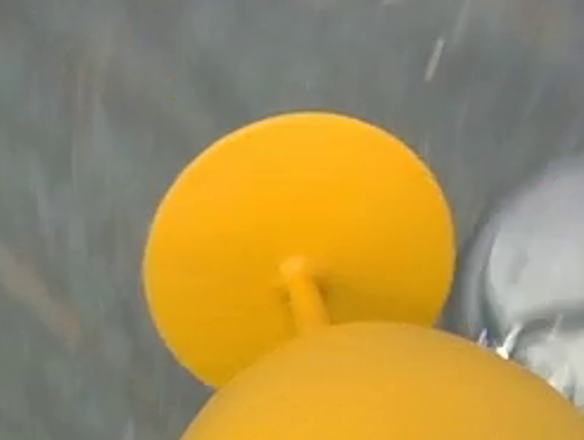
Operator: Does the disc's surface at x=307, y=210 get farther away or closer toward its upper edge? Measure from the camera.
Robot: closer
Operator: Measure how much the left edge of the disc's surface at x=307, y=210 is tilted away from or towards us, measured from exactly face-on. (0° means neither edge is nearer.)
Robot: towards by 7°
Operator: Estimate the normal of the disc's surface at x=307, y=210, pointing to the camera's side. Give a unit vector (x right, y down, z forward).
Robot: x=0.11, y=0.26, z=-0.96
